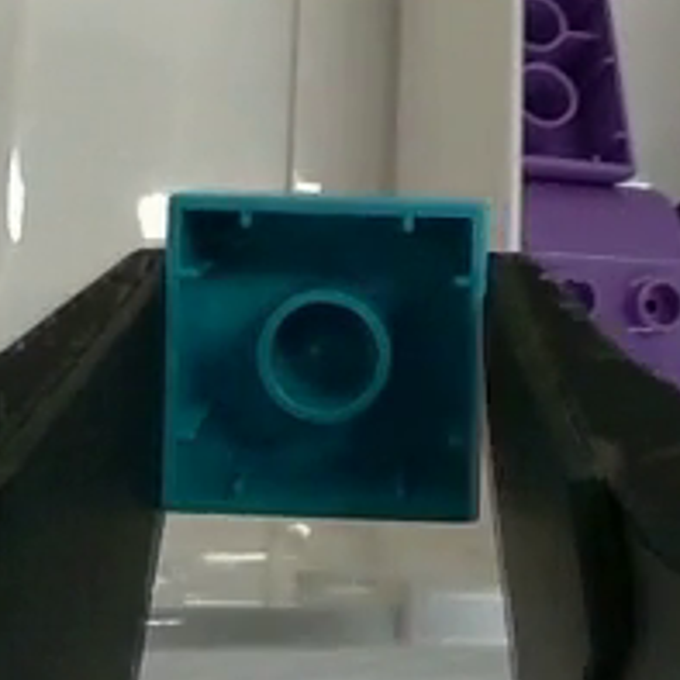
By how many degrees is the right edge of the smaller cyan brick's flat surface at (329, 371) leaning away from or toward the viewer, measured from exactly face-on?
0°.
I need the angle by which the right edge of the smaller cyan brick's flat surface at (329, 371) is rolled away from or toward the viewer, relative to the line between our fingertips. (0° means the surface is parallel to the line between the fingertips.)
4° away.
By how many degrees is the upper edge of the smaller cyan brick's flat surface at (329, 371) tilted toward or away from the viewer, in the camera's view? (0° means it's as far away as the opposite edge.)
5° toward.
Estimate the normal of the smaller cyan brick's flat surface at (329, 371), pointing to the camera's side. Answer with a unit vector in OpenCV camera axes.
[0.01, 0.06, -1.00]
